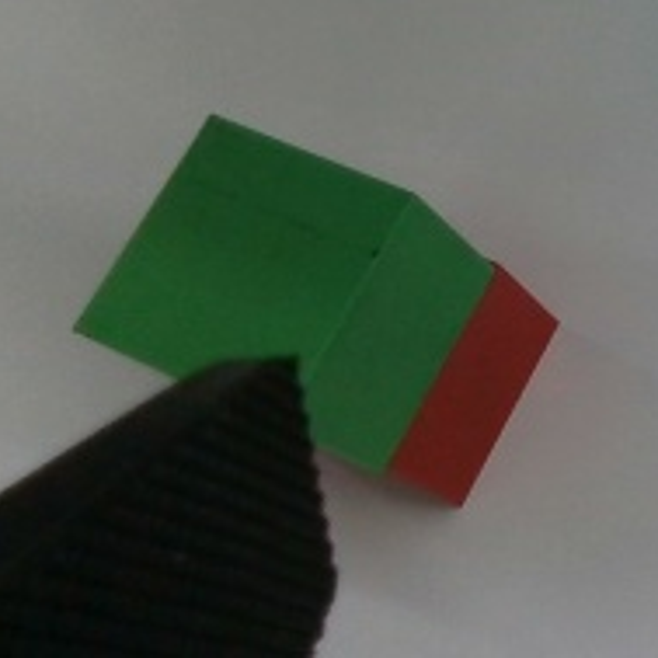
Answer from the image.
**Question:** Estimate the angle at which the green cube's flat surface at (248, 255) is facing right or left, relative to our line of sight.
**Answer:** 26 deg left.

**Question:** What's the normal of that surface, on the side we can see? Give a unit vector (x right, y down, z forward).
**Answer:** (-0.39, -0.19, -0.90)

